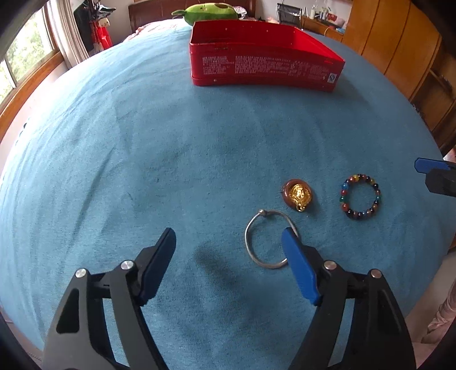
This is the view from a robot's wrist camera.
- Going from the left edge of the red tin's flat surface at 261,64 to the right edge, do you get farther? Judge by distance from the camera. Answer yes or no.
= Yes.
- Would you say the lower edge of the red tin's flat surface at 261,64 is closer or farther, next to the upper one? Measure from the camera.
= Farther.
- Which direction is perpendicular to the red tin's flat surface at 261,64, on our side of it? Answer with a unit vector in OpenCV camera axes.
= x=0.12, y=0.88, z=-0.47
